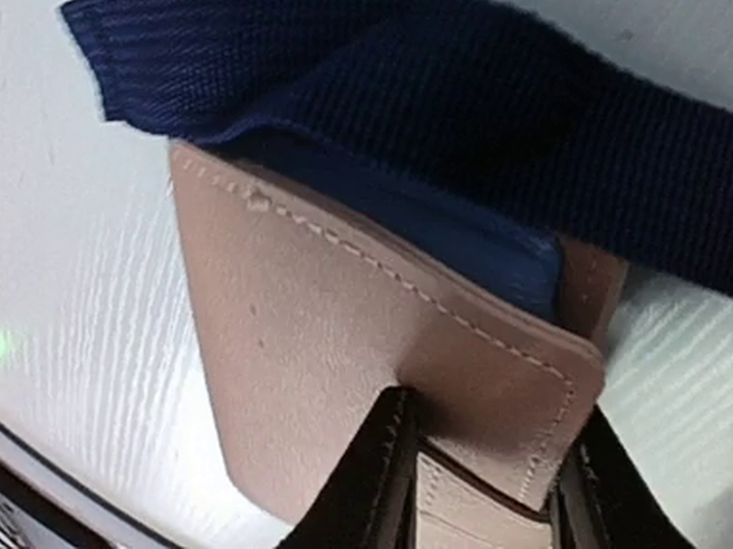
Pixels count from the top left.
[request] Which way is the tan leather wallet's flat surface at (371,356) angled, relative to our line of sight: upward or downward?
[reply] down
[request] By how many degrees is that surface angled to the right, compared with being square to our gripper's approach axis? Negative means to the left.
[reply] -25
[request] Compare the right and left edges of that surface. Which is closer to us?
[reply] right
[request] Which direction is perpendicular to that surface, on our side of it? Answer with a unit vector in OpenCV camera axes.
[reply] (-0.57, 0.52, -0.63)
